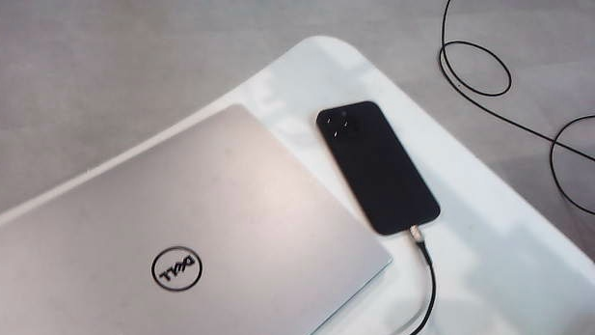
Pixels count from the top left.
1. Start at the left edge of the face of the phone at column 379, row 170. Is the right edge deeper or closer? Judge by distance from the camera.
deeper
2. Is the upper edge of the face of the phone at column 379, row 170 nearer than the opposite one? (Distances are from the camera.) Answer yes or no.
no
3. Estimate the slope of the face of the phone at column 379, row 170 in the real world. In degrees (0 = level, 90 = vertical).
3 degrees
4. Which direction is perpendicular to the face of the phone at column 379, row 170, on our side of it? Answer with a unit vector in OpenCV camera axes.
(0.21, -0.57, -0.79)
